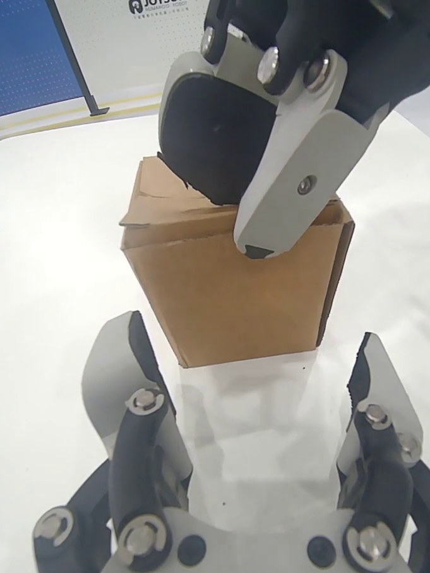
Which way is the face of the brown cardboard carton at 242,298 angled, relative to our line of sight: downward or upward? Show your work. Normal (right, down, forward): x=0.02, y=0.61, z=-0.79
Result: Down.
